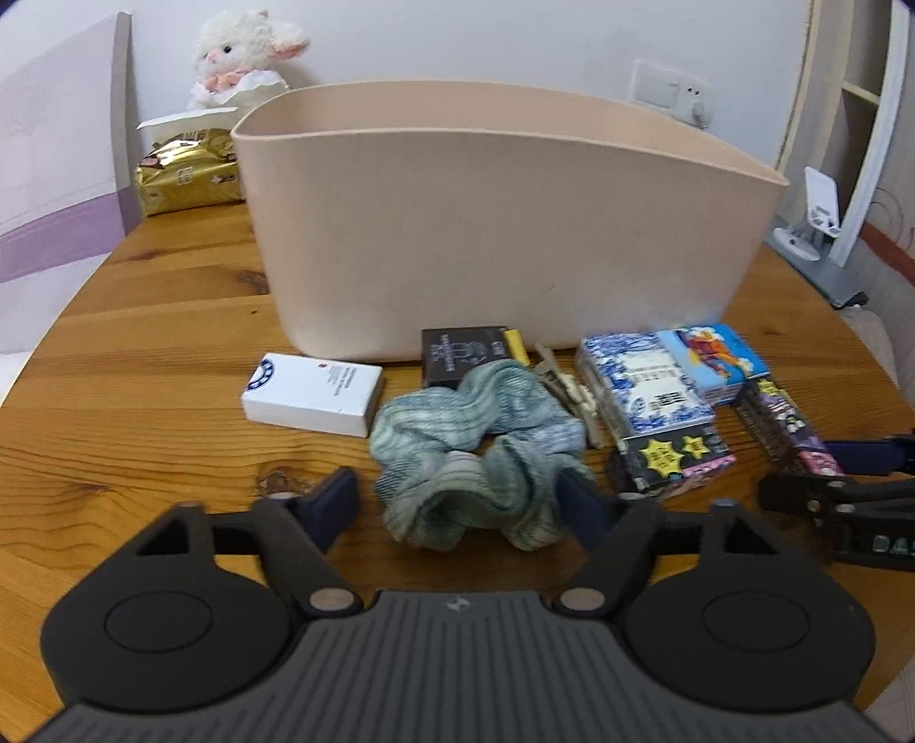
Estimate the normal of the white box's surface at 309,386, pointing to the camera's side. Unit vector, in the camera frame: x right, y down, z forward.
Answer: [0.04, -0.70, -0.71]
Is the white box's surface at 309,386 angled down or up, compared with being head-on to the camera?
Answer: Up.
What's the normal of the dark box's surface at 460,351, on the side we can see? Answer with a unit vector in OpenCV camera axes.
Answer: [0.05, -0.70, -0.71]
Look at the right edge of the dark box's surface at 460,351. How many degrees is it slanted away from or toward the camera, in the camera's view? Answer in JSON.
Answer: {"direction": "away", "degrees": 5}
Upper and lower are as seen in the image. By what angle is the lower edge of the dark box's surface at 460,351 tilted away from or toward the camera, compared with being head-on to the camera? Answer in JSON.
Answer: {"direction": "toward", "degrees": 47}
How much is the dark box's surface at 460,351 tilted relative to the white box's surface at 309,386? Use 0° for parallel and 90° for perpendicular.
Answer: 1 degree.
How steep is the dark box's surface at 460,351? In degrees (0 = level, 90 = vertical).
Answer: 1 degree.
